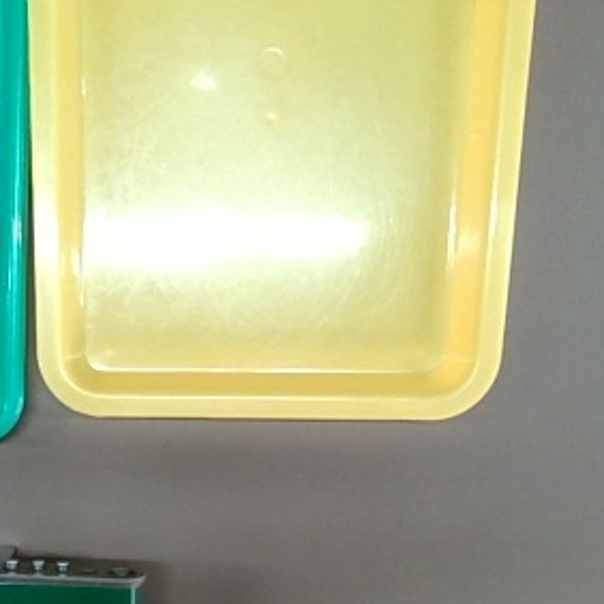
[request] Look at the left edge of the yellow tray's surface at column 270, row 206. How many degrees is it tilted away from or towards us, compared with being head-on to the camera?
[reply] 6 degrees towards.
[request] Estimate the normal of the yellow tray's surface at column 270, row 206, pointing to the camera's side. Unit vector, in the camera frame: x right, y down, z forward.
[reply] x=0.14, y=-0.02, z=-0.99
